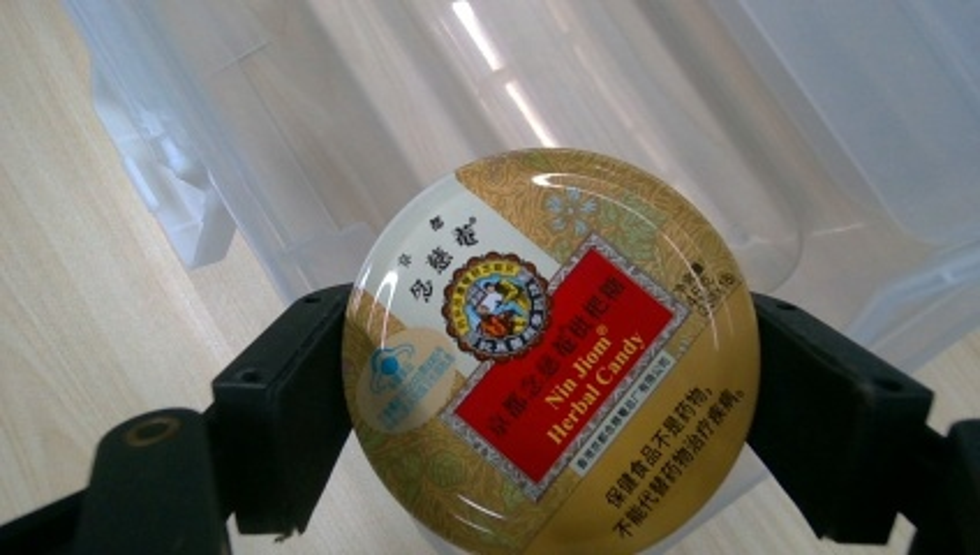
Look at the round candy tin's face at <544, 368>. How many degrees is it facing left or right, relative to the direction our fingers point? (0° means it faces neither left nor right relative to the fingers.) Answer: Left by 2 deg
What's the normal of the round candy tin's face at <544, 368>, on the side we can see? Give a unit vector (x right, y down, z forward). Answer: (-0.02, -0.10, -1.00)
